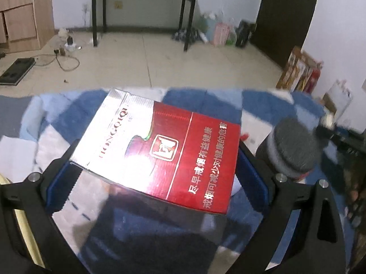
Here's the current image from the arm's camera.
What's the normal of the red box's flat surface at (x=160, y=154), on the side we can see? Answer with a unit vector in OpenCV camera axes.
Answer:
x=0.19, y=-0.39, z=-0.90
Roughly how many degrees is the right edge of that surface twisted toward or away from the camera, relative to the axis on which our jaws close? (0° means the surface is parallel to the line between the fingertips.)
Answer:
2 degrees away from the camera.
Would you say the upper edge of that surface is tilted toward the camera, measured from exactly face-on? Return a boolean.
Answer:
False
